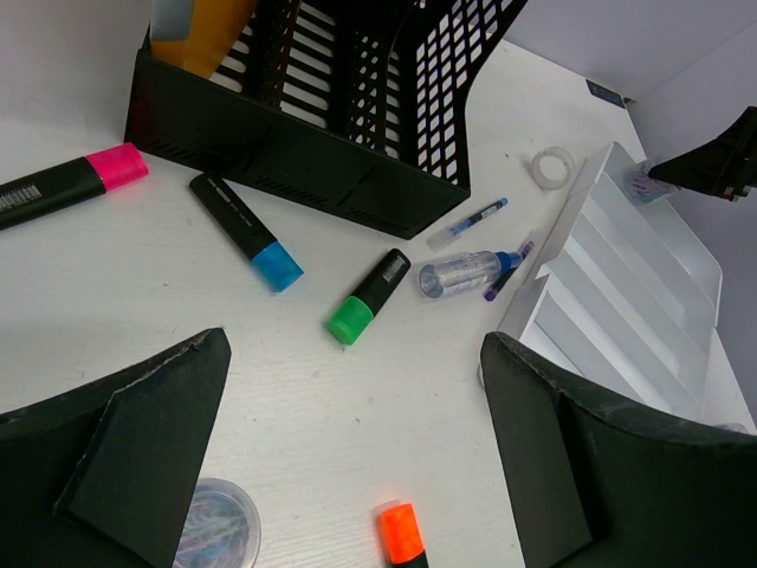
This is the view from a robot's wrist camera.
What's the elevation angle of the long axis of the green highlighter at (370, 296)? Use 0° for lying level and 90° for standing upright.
2°.
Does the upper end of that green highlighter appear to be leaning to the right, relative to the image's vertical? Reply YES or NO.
YES
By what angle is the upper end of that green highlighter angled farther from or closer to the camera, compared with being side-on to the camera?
Farther from the camera by 38°.
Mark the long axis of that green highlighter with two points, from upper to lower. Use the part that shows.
(404, 254) and (336, 339)
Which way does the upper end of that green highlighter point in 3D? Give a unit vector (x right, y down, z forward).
x=0.48, y=-0.61, z=0.63
